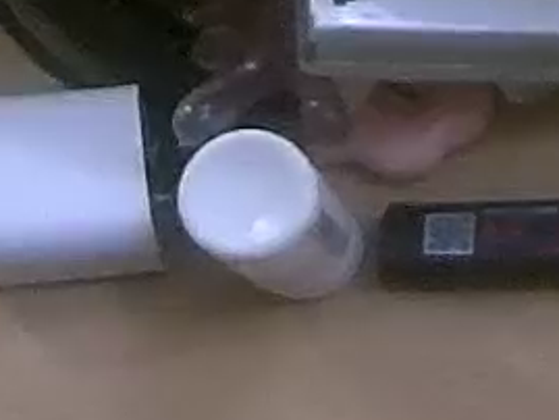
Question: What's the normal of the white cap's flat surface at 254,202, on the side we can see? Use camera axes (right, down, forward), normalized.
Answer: x=-0.22, y=-0.27, z=-0.94

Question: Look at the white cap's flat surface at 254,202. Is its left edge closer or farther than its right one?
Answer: farther

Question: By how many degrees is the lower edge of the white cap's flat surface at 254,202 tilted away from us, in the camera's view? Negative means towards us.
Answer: -17

